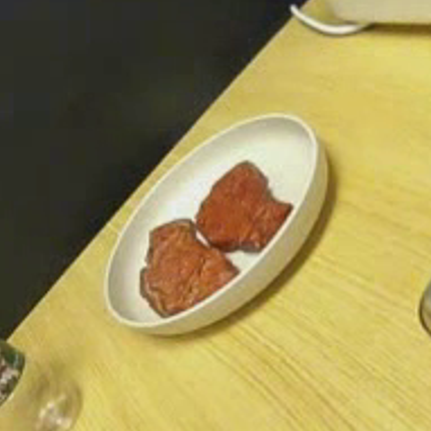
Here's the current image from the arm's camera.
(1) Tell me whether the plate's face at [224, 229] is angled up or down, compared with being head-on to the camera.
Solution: Up
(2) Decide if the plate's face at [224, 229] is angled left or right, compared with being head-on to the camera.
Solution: Left
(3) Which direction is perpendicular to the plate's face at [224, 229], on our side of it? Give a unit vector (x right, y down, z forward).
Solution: (-0.65, -0.55, -0.53)
